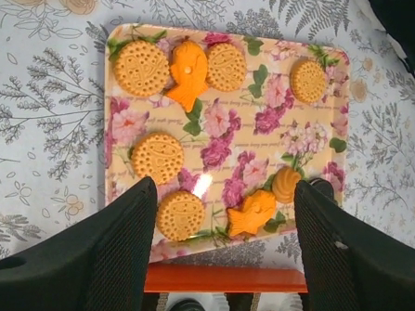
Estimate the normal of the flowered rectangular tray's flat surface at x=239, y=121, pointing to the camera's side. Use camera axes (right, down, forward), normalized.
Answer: (0.50, 0.12, -0.86)
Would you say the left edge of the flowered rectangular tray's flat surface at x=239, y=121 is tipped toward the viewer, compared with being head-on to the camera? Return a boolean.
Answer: True
